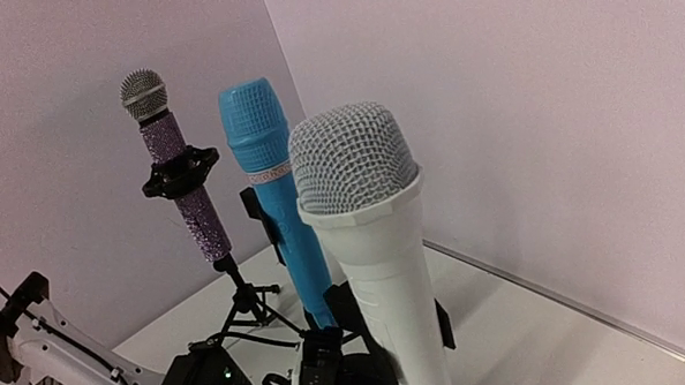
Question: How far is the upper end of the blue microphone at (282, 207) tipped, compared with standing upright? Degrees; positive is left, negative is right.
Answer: -2

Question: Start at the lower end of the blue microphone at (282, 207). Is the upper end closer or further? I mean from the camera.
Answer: Closer

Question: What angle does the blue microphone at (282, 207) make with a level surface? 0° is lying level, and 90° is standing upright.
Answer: 85°

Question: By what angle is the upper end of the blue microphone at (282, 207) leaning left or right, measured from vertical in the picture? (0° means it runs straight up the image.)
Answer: Left by 21°

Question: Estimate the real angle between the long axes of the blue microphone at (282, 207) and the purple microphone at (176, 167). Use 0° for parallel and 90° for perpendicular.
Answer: 2°

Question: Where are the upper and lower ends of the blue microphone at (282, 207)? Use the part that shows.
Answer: (238, 85) and (330, 327)

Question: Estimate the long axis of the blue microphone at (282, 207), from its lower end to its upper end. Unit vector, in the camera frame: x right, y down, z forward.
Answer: x=-0.25, y=-0.87, z=-0.43

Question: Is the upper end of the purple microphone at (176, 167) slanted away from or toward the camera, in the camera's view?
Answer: Toward the camera

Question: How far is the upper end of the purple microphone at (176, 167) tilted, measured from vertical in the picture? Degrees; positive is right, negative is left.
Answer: -26

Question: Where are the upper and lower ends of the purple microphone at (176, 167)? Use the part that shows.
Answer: (133, 72) and (224, 260)

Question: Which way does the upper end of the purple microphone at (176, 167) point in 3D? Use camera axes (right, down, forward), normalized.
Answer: x=-0.27, y=-0.87, z=-0.42

